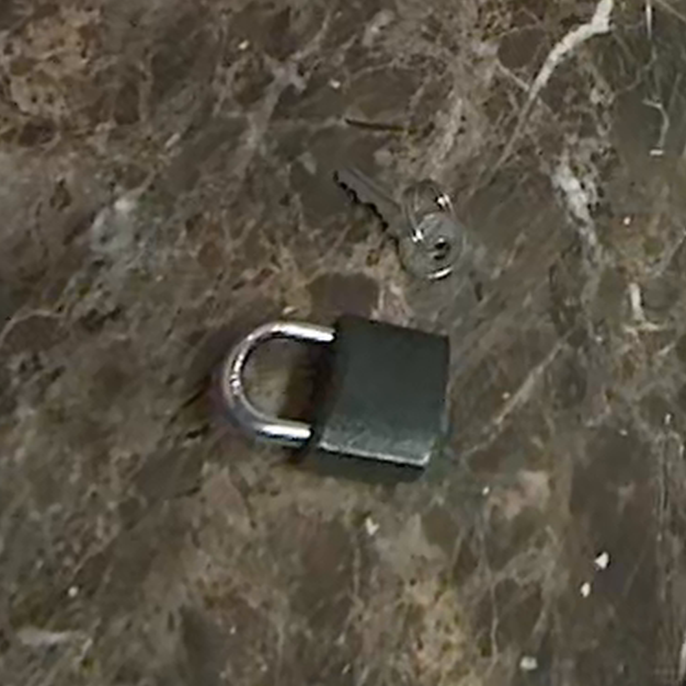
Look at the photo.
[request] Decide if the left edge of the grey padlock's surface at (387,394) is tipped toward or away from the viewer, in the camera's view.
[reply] toward
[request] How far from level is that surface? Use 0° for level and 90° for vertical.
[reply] 3 degrees
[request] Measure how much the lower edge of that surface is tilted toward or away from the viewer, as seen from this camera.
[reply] toward by 25 degrees
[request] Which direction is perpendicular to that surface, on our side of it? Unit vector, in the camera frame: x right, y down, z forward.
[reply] x=0.40, y=-0.40, z=-0.83
